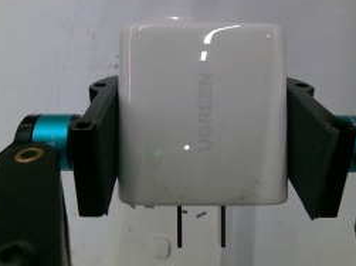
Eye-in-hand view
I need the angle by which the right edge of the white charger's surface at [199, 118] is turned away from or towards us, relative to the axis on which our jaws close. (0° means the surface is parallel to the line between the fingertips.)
2° towards
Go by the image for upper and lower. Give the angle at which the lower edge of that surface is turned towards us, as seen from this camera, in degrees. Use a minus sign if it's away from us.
-1
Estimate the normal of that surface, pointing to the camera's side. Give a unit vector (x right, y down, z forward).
[0.00, 0.07, -1.00]
